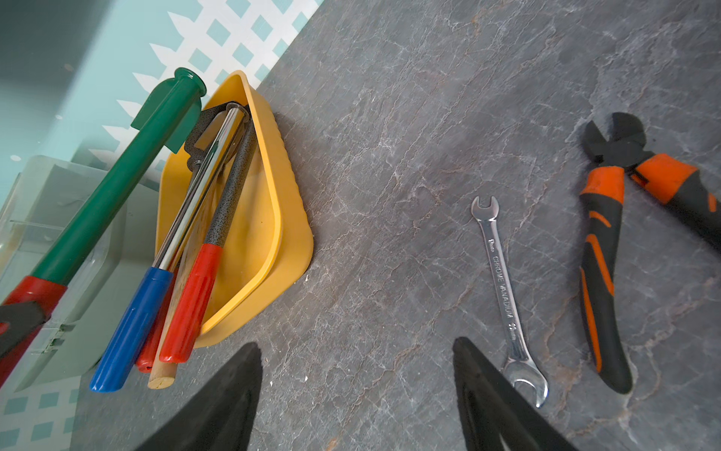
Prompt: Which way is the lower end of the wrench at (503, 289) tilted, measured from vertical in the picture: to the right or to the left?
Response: right

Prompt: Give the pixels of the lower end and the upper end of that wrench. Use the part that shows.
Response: (531, 407) and (481, 195)

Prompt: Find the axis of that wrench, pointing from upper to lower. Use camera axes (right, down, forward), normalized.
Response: [0.04, 0.94, -0.35]

